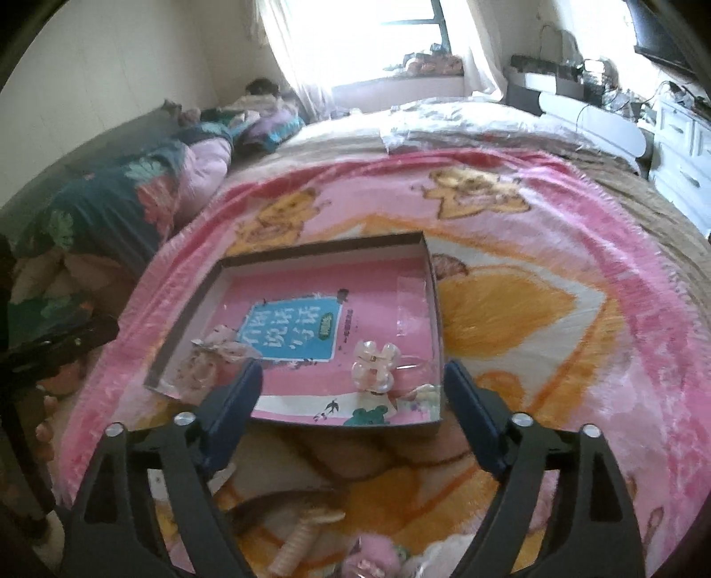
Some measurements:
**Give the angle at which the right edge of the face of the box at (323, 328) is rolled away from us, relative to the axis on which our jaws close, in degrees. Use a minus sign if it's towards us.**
-13

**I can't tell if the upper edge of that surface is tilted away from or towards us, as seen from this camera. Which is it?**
Away from us

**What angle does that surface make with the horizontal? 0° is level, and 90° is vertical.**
1 degree

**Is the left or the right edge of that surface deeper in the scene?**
The left edge

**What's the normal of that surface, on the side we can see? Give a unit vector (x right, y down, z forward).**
(-0.21, -0.71, -0.67)

